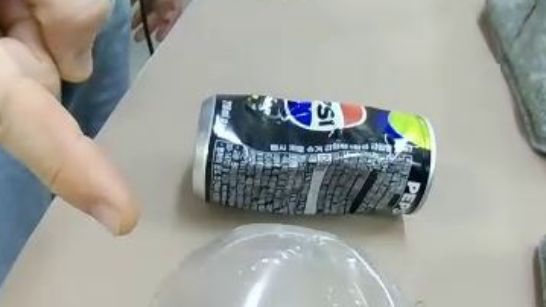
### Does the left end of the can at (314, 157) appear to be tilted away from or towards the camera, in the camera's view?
Towards the camera

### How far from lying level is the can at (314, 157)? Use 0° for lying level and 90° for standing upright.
0 degrees

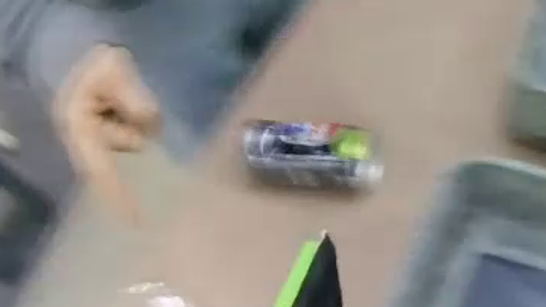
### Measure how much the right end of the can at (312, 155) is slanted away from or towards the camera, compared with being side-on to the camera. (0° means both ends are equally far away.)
Towards the camera by 19 degrees

